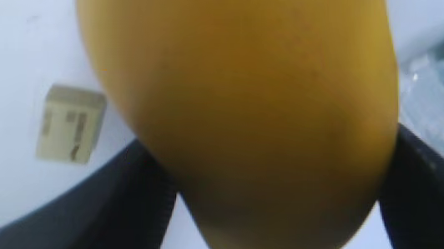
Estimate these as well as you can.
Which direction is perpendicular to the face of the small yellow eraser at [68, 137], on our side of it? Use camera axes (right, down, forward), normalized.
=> x=0.03, y=0.67, z=-0.74
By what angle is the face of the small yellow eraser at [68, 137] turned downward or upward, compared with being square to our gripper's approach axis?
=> Down by 10 deg
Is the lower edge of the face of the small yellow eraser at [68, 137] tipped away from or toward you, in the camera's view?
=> Away
